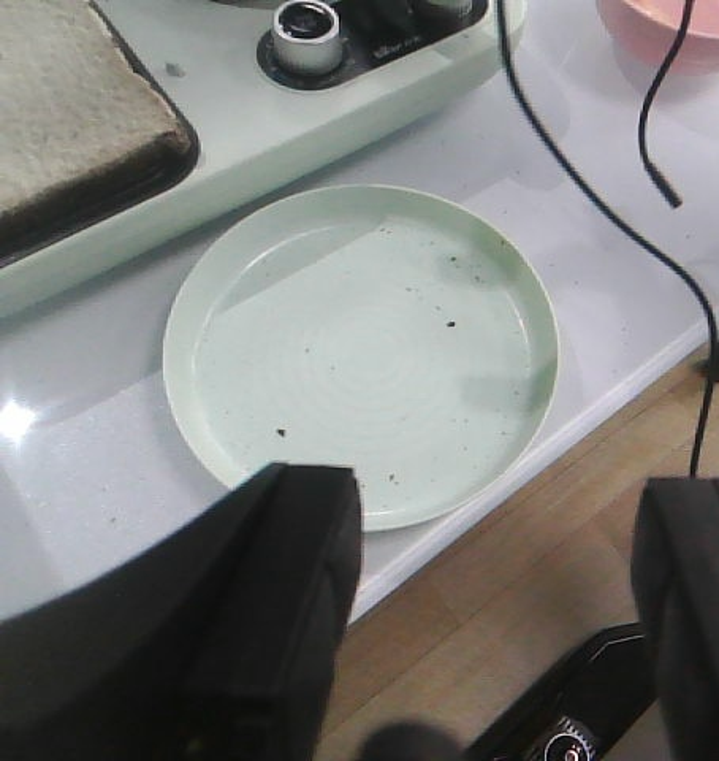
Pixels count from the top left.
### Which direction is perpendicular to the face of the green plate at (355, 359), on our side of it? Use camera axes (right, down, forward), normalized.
(-0.03, -0.42, -0.91)

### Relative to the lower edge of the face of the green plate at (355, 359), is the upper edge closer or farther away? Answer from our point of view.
farther away

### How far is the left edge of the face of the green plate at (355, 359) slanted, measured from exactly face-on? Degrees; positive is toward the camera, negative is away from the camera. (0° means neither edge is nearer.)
-2

